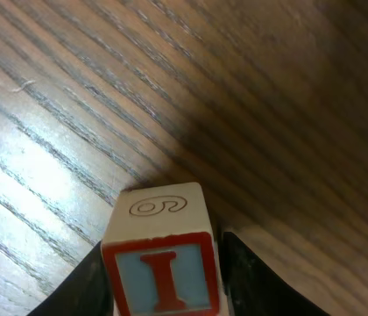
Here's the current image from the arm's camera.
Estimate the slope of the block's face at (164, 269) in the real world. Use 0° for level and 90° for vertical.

4 degrees

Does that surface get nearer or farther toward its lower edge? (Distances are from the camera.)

farther

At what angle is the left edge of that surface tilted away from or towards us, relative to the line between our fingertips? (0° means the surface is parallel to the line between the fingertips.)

0 degrees

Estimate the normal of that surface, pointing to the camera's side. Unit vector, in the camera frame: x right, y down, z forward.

(0.08, 0.25, -0.96)

